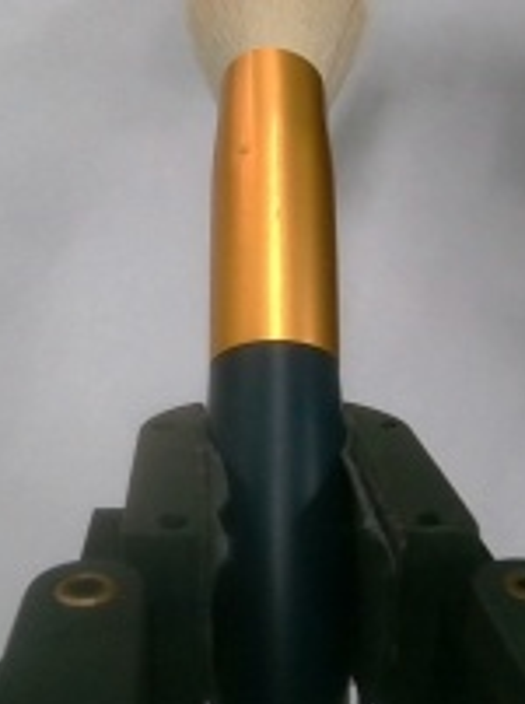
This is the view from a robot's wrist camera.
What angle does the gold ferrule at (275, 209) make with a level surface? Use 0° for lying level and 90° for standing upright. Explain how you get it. Ends: upper (269, 49); lower (281, 355)
Axis, lower to upper (right, down, forward): x=-0.03, y=-0.91, z=0.41
Up: x=0.29, y=-0.63, z=-0.72
Result: 15°
